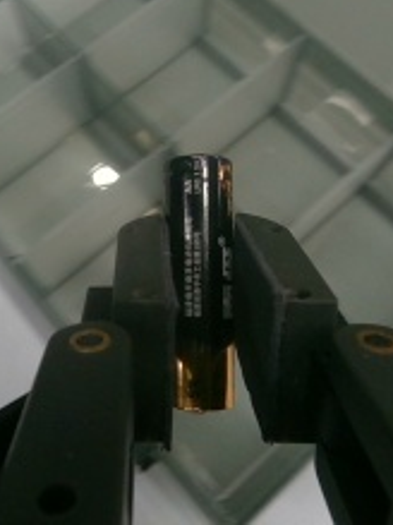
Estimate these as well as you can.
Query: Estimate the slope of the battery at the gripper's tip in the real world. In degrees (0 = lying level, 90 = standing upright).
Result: 7 degrees
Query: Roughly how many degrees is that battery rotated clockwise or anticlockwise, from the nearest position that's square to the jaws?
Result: 1 degree anticlockwise
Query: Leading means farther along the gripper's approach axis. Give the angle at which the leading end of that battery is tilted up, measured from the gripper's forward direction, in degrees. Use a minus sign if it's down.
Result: 61
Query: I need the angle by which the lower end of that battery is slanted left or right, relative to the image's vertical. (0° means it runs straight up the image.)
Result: 2 degrees right
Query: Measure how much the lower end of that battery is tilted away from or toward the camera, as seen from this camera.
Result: 7 degrees toward
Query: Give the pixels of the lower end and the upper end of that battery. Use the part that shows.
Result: (207, 411) and (200, 155)
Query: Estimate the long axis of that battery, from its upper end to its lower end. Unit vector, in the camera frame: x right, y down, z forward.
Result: [0.02, 0.99, -0.15]
